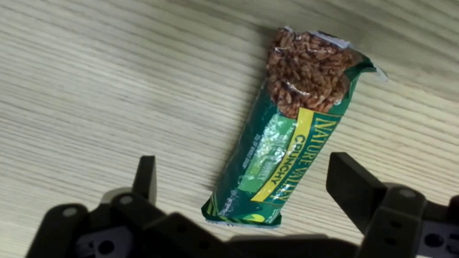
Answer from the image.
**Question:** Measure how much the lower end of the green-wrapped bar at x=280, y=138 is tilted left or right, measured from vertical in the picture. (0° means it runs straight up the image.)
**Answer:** 27° left

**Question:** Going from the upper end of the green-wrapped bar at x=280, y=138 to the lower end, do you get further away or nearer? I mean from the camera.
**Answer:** further away

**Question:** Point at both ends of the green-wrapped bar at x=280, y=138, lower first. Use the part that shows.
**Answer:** x=232, y=234 and x=332, y=35

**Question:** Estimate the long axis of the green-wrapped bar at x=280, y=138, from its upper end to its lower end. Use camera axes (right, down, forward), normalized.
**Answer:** [-0.32, 0.83, 0.45]

